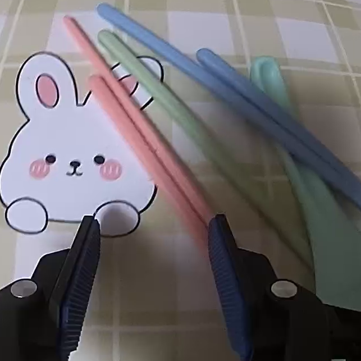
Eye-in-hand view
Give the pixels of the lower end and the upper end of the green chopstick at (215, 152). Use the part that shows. (325, 277) and (100, 30)
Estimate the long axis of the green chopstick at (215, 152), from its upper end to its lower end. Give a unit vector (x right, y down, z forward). (0.64, 0.75, -0.17)
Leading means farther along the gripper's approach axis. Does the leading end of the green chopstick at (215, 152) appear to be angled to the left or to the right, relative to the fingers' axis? To the left.
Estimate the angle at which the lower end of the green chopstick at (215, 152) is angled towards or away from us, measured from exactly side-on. Towards us by 12°.
